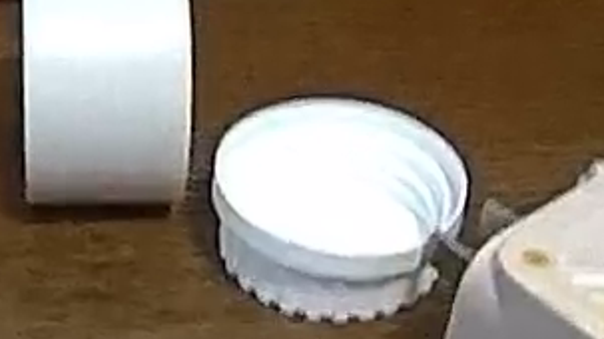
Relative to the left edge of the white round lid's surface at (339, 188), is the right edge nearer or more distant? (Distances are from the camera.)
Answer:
More distant
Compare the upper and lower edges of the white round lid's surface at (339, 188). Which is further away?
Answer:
Upper
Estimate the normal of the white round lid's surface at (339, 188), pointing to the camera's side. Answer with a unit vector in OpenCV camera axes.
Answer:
(0.15, -0.78, -0.60)
